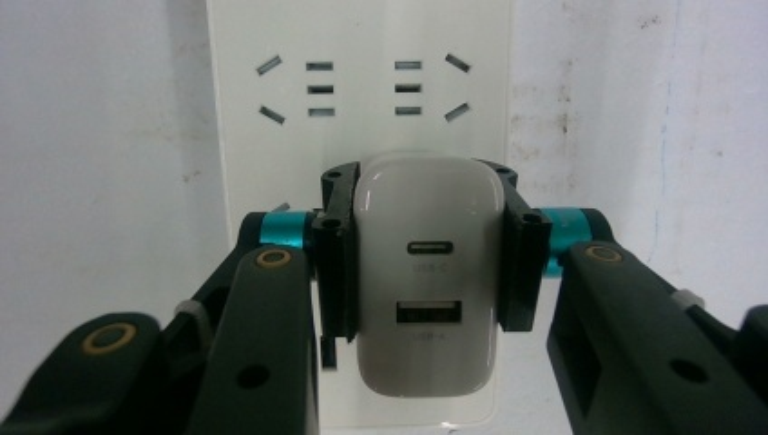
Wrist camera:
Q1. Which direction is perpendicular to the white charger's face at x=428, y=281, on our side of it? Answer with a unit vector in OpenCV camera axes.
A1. x=-0.02, y=0.18, z=-0.98

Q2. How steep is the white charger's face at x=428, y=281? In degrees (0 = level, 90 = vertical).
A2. 3°

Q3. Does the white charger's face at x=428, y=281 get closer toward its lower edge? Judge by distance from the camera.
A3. No

